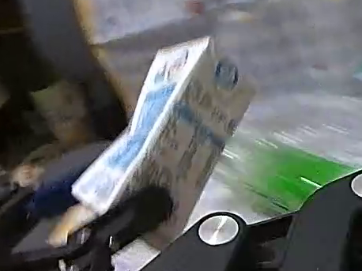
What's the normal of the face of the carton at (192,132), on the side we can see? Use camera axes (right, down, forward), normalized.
(0.50, 0.02, -0.86)

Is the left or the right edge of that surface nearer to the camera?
left

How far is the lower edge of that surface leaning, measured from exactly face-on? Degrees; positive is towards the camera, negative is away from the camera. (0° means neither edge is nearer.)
-1

